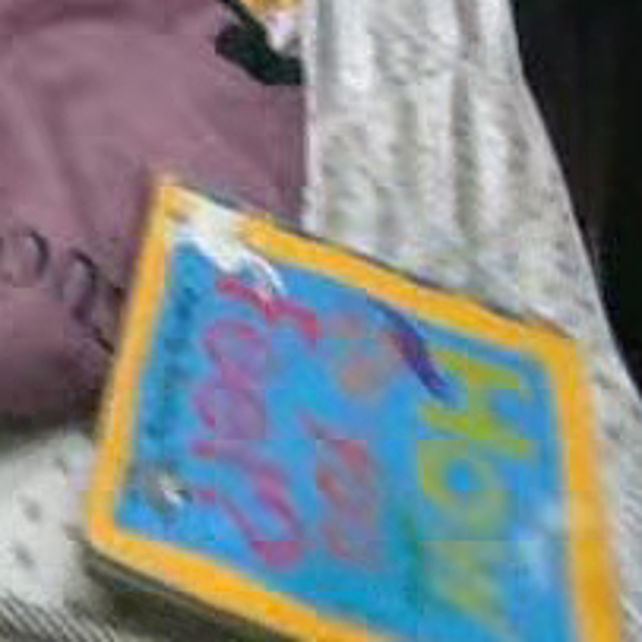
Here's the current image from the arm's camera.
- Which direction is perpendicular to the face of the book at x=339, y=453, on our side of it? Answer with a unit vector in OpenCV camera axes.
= (0.42, -0.56, -0.72)
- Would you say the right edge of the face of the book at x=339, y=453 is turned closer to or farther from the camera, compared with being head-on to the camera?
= Farther
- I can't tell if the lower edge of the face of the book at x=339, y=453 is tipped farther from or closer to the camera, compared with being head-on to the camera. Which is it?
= Closer
